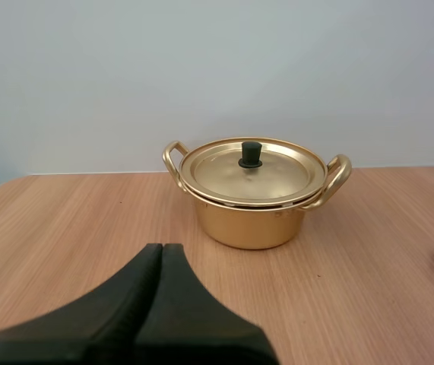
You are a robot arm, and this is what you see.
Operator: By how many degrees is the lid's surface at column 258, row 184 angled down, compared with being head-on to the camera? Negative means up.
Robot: -58
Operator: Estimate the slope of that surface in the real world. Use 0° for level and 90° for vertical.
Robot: 2°
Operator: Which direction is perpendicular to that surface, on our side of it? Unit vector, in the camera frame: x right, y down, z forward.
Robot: (-0.03, -0.85, -0.52)
